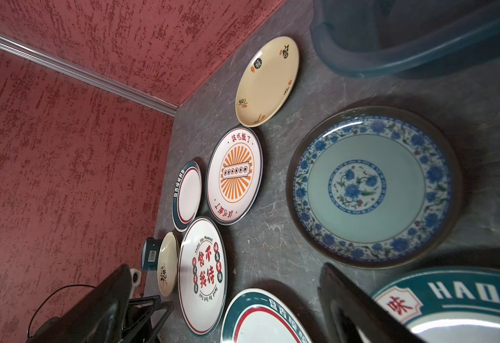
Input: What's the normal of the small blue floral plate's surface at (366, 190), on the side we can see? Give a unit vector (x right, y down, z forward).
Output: x=-0.74, y=-0.20, z=-0.64
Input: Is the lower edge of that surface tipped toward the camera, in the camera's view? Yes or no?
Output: Yes.
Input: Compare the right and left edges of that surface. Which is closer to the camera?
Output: Right.
